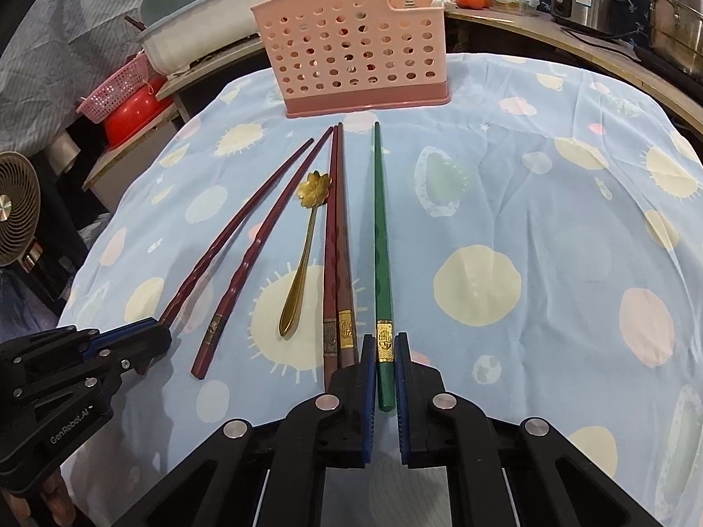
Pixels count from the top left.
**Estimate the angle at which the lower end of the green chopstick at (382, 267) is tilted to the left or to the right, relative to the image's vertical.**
to the right by 2 deg

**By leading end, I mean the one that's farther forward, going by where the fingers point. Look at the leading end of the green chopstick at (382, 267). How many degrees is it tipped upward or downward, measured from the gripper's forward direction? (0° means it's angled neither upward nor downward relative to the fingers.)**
upward by 38 deg

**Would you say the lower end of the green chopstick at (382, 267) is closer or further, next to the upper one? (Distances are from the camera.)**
closer

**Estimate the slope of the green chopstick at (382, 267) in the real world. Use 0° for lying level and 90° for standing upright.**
3 deg

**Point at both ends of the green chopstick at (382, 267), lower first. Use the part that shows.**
(388, 411) and (377, 122)

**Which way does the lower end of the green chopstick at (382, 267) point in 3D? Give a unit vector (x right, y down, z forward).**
(-0.03, 0.78, -0.62)

